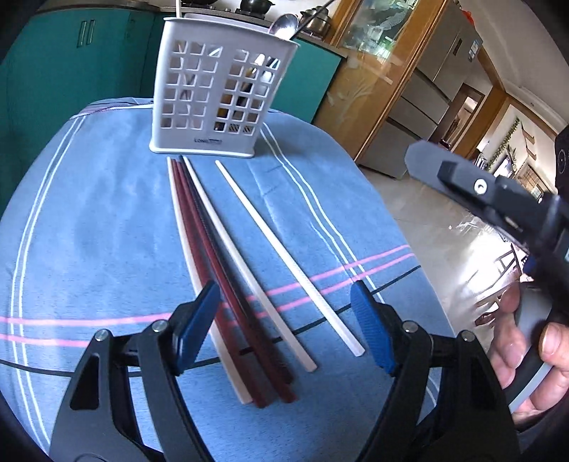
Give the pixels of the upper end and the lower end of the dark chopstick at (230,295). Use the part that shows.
(184,180) and (292,401)
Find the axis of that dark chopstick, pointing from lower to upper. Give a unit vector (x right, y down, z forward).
(-0.50, -0.76, 0.42)
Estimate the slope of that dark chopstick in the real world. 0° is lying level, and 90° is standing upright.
0 degrees
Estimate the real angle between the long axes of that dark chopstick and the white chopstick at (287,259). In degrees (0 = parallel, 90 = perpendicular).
5 degrees
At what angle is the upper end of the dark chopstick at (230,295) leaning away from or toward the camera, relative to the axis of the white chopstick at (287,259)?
1 degree away
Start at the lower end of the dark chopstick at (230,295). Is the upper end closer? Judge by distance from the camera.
no
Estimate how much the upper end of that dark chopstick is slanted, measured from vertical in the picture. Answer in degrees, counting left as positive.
26
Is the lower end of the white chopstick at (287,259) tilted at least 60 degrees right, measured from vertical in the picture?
no
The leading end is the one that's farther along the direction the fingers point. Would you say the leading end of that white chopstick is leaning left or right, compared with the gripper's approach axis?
left
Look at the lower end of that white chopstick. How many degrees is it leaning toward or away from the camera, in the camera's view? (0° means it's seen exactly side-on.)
22 degrees toward
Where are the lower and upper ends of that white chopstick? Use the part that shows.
(361,354) and (216,160)
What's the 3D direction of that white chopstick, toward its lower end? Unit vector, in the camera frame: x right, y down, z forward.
(0.57, 0.73, -0.37)
